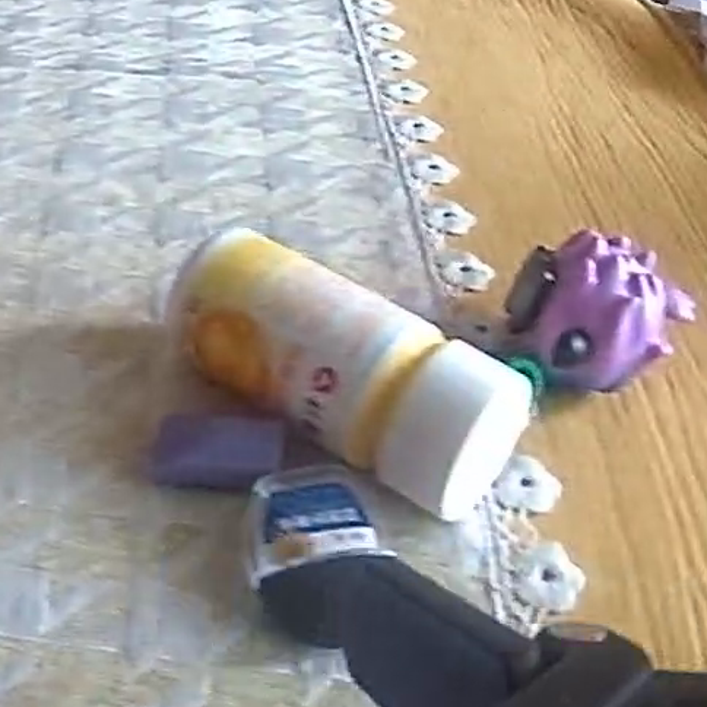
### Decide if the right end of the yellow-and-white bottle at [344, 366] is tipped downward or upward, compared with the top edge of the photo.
down

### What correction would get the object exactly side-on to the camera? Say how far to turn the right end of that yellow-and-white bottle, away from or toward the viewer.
turn it 24° away from the viewer

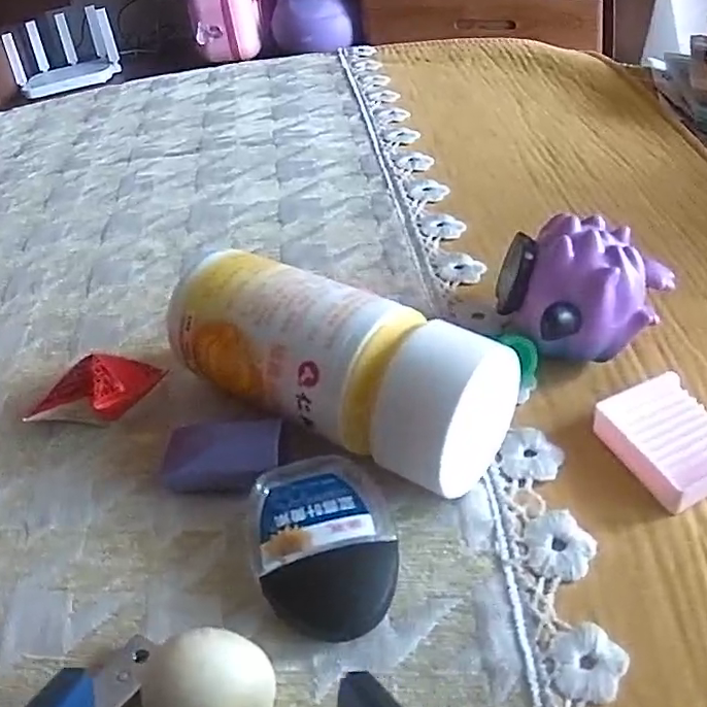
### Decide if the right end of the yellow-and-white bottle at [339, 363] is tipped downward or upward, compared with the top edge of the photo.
down

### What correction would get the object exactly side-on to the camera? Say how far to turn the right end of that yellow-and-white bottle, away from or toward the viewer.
turn it 31° away from the viewer

